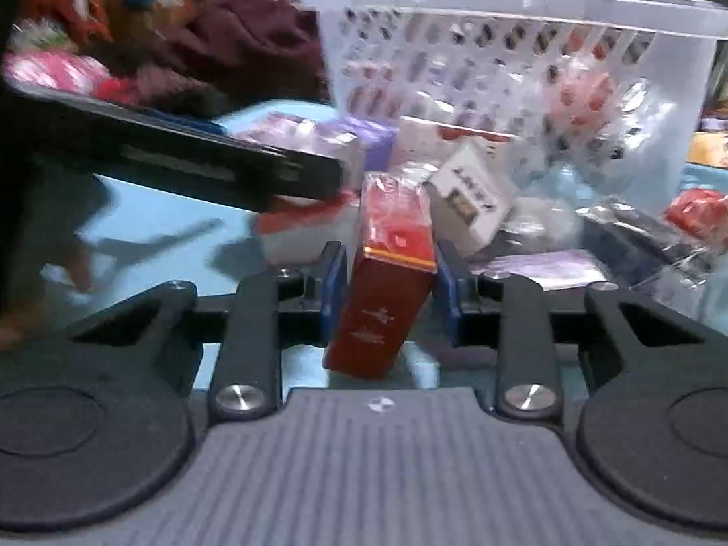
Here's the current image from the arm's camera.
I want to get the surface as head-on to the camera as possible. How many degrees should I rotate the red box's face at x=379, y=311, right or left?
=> Turn it 4 degrees right
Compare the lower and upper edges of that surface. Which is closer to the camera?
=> Upper
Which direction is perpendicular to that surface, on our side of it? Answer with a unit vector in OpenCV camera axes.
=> (-0.08, 0.62, -0.78)
